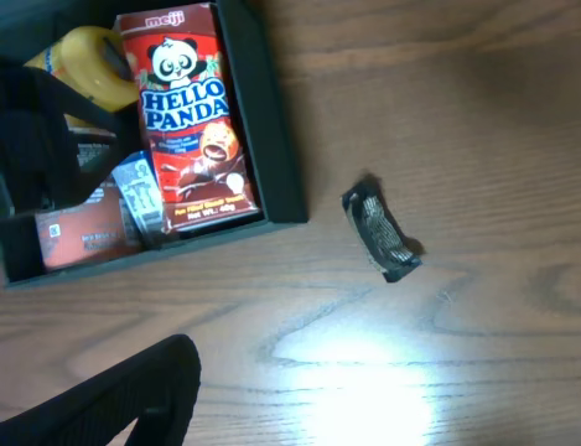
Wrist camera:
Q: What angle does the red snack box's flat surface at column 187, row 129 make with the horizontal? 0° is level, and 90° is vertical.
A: 7 degrees
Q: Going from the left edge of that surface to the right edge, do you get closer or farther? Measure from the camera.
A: Closer
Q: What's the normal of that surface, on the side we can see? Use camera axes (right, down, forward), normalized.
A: [-0.22, 0.01, -0.98]
